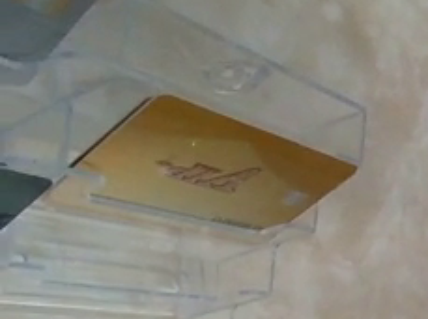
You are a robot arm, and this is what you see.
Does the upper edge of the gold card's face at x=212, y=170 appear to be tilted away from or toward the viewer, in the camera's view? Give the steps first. Normal (right, down, forward): (0.26, 0.78, -0.57)
Result: Toward.
